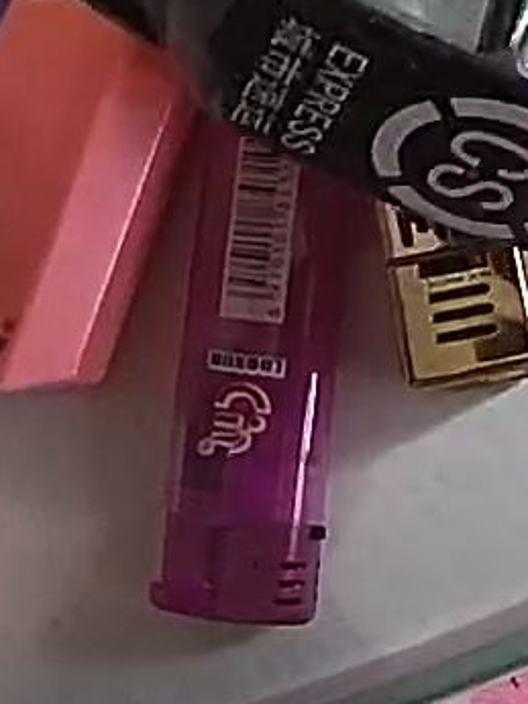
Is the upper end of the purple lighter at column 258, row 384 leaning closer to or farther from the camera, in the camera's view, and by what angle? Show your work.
Ends: upper column 287, row 138; lower column 231, row 624
Axis, lower to upper (right, down, forward): (0.12, -0.99, -0.07)
Result: Closer to the camera by 6 deg
